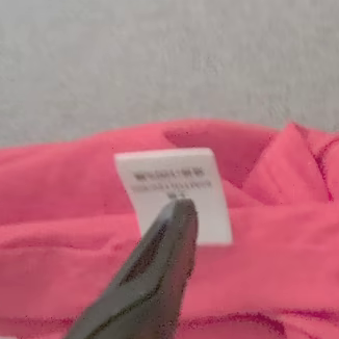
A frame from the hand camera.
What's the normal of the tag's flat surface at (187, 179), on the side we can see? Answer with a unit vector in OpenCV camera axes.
(-0.19, 0.63, -0.75)
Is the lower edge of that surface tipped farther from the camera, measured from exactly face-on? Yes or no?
Yes
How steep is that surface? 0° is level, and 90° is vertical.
76 degrees
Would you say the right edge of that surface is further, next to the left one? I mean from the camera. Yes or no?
No
